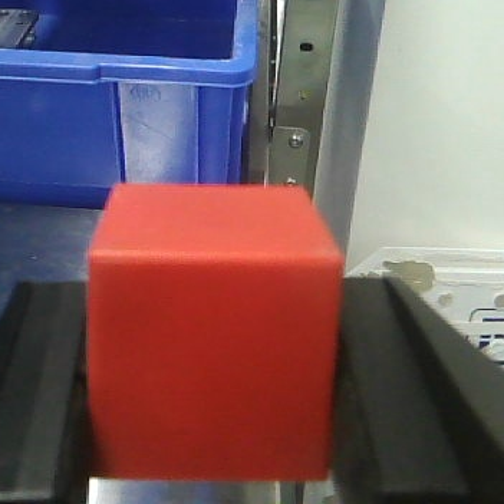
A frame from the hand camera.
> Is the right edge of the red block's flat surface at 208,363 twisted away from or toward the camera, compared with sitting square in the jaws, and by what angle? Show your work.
Normal (right, down, forward): (0.14, 0.53, -0.84)
Line between the fingertips: (1.00, 0.01, 0.09)
Result: away from the camera by 4 degrees
